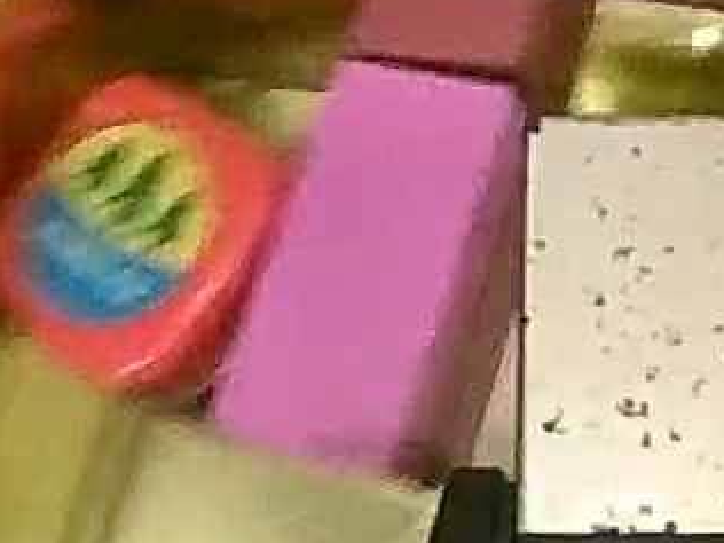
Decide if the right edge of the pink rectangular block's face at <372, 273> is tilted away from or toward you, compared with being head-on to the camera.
toward
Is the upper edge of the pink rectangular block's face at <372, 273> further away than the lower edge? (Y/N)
Y
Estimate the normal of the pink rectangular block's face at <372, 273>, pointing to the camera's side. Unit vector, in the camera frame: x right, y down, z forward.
x=-0.37, y=-0.33, z=-0.87
